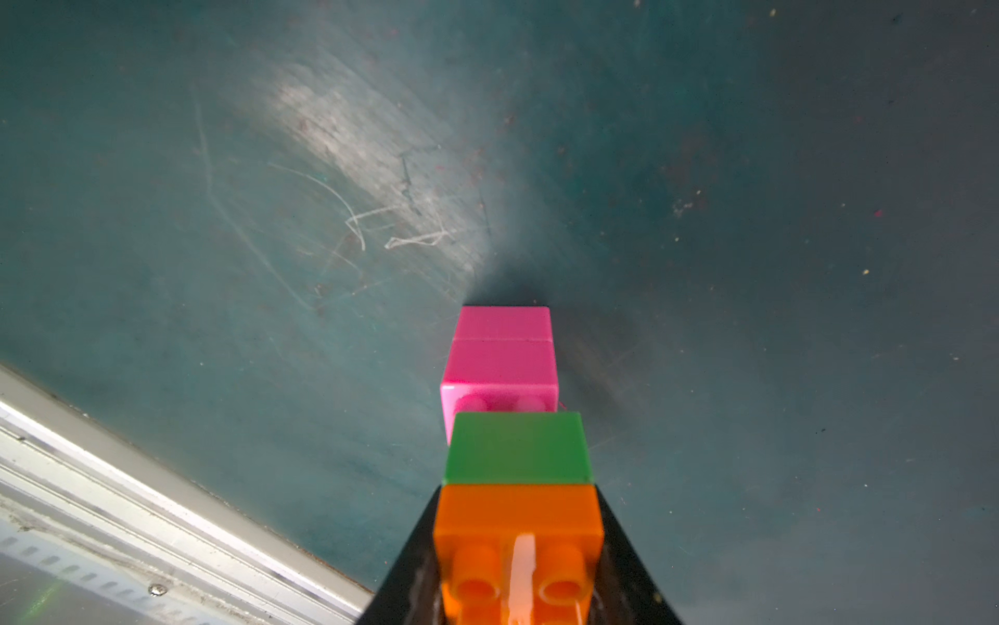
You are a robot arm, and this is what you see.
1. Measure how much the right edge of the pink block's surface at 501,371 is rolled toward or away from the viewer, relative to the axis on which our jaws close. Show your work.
Normal (right, down, forward): [0.02, -0.82, -0.57]
Line between the fingertips: [1.00, 0.01, -0.01]
Result: Away from the viewer by 1 deg.
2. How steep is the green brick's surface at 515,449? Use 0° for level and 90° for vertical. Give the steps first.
Normal (right, down, forward): [0.02, -0.79, -0.61]
Up: [-0.01, 0.51, -0.86]
Result: 83 deg.
